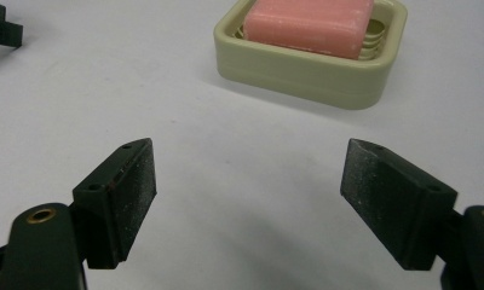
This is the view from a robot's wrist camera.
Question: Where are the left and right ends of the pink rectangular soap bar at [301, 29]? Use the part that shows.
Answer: [243, 23] and [364, 36]

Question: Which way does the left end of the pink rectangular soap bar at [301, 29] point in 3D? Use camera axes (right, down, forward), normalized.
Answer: x=-0.93, y=-0.25, z=0.28

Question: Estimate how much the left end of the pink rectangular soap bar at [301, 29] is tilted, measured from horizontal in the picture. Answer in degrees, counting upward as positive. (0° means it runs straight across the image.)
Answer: 6

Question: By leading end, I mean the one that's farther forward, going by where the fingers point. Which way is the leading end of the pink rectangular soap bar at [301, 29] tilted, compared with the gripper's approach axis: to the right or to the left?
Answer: To the left

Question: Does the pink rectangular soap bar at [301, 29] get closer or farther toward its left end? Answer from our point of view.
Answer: Farther

